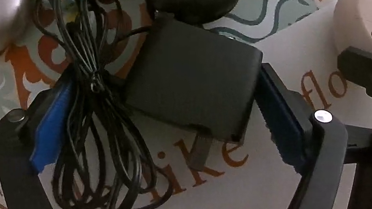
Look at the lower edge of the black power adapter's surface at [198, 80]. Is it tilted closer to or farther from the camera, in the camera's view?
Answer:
Closer.
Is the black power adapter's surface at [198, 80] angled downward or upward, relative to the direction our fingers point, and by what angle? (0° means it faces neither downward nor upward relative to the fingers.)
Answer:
Up by 44 degrees.
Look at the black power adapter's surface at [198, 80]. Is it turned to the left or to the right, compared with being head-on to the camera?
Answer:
Right.
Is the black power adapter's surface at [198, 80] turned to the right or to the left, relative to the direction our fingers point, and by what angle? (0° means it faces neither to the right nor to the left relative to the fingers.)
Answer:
Right by 3 degrees.
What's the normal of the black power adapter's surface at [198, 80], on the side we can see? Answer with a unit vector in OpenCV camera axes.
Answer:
[0.12, -0.09, -0.99]
